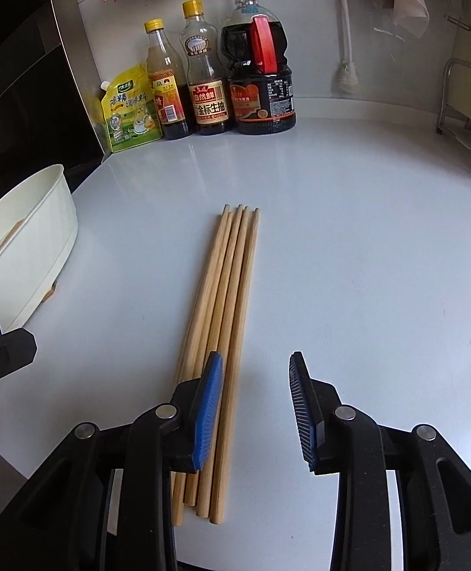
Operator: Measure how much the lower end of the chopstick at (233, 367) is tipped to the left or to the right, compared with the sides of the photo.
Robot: 8° left
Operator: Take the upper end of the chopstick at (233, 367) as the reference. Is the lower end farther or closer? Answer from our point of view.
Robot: closer
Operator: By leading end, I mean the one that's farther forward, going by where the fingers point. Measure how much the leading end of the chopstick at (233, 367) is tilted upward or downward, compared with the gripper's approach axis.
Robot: 39° up
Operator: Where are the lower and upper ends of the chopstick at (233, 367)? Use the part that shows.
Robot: (214, 523) and (255, 208)
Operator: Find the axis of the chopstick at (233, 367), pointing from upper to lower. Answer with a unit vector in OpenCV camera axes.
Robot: (-0.13, 0.78, -0.62)
